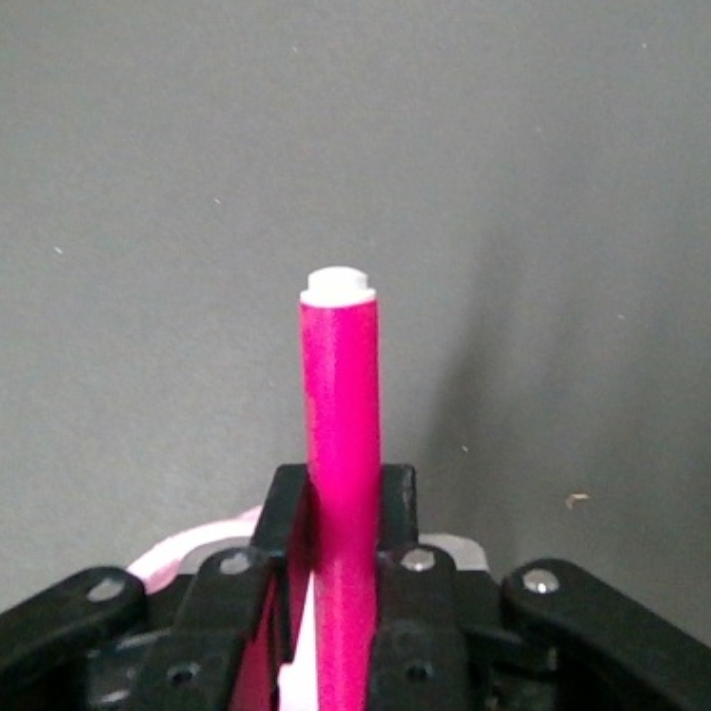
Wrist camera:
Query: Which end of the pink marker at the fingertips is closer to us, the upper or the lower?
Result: The upper end.
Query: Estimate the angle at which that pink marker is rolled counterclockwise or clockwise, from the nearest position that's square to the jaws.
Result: 0 degrees.
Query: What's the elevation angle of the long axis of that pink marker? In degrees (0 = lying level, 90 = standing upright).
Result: 18 degrees.
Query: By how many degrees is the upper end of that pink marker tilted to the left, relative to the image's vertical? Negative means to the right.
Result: 1
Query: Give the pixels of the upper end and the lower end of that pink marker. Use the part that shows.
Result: column 339, row 267 and column 349, row 710
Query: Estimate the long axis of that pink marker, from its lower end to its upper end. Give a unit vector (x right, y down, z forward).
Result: (-0.02, -0.98, -0.21)
